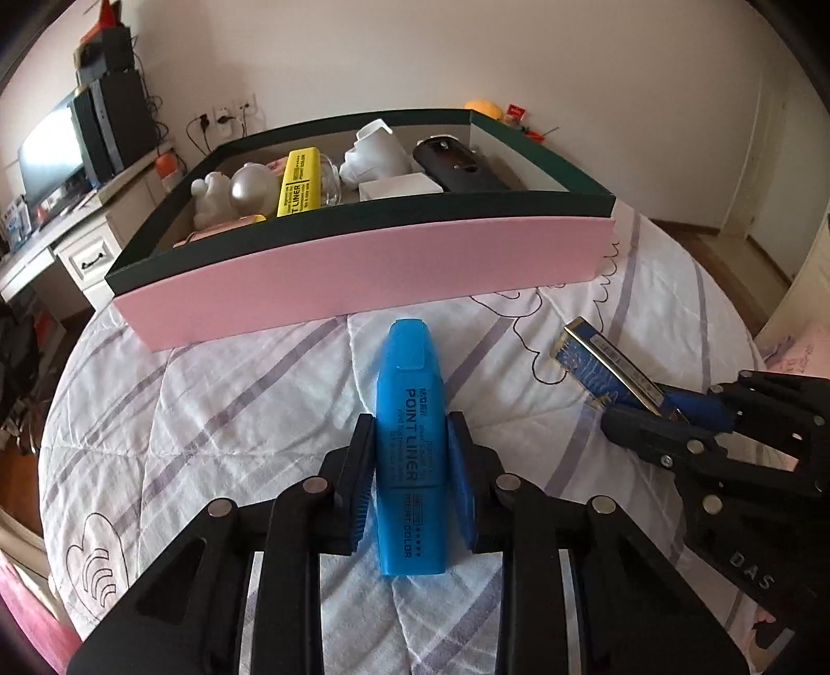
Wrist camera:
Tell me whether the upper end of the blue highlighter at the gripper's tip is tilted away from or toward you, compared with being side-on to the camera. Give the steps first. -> Ends: upper column 406, row 319; lower column 416, row 575
Axis, lower to upper (right, down, forward): (-0.04, -0.83, 0.56)
Result: Away
